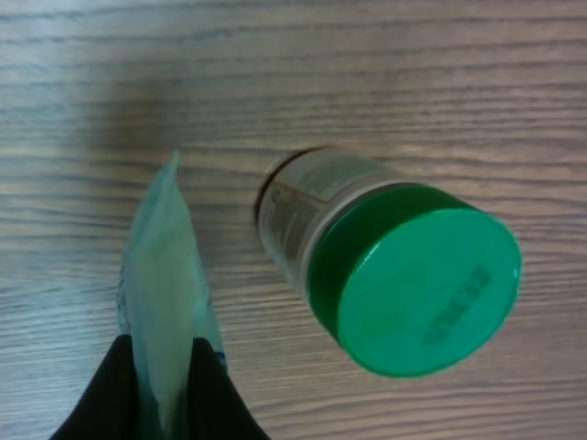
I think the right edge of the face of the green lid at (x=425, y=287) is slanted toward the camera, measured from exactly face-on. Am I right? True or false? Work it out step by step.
Normal (right, down, forward): [0.38, 0.36, -0.85]
Result: False.
